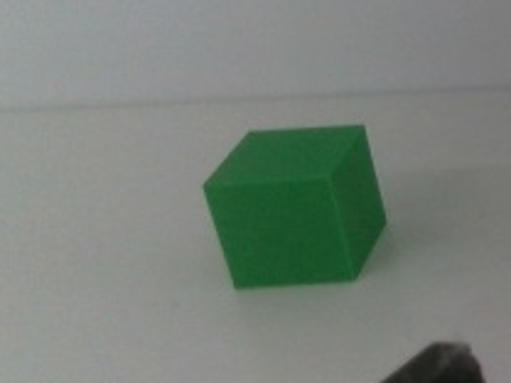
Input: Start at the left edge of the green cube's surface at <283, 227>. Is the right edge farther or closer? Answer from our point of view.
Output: closer
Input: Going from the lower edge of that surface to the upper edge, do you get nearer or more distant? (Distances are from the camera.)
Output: nearer
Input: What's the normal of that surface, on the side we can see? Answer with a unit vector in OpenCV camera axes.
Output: [-0.29, 0.46, -0.84]
